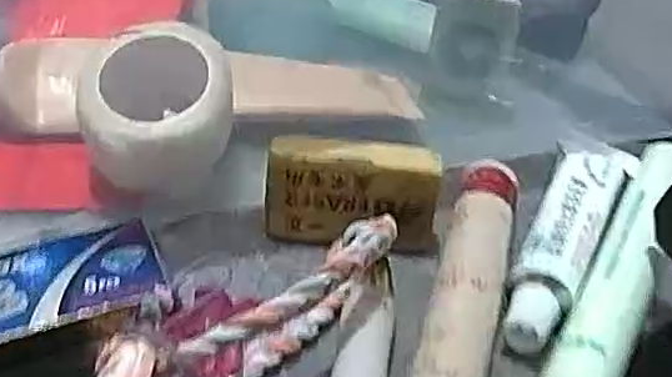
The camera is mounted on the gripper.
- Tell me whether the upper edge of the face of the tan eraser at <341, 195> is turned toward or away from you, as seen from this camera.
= toward
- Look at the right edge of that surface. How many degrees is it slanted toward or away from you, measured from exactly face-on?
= 5° toward
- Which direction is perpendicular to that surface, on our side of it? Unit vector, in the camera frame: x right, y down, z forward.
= (-0.08, 0.49, -0.87)
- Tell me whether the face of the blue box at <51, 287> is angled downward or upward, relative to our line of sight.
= up
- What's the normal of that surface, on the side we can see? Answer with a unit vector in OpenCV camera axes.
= (0.09, -0.78, -0.61)
